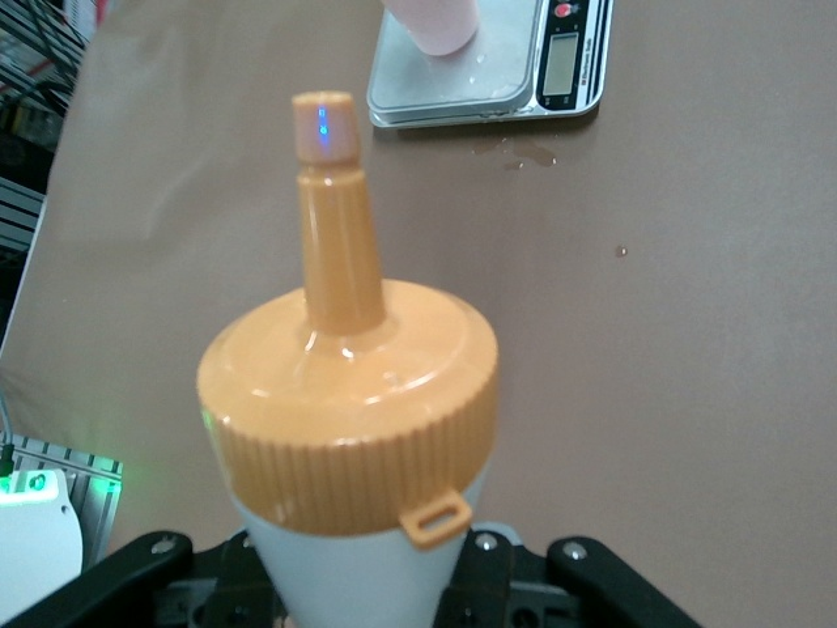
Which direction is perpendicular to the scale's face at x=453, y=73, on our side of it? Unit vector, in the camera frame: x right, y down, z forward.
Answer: (-0.38, -0.21, -0.90)
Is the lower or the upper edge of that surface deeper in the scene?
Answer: upper
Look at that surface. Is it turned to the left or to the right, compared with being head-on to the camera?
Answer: left
